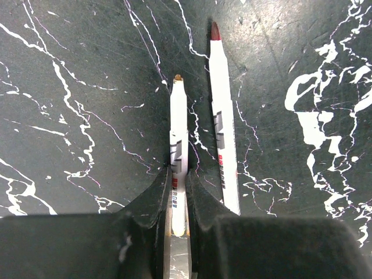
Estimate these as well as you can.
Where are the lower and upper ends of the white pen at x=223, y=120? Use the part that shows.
x=232, y=215 and x=213, y=22
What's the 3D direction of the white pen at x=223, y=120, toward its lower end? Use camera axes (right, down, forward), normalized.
x=0.18, y=0.80, z=0.57
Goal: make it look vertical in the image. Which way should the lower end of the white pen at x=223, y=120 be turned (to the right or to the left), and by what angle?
turn it to the left by 6°
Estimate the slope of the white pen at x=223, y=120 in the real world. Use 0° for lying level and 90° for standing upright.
3°
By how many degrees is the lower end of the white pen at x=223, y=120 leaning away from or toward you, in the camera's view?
away from me by 38°
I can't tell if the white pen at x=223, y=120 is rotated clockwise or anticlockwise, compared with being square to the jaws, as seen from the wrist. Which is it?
anticlockwise
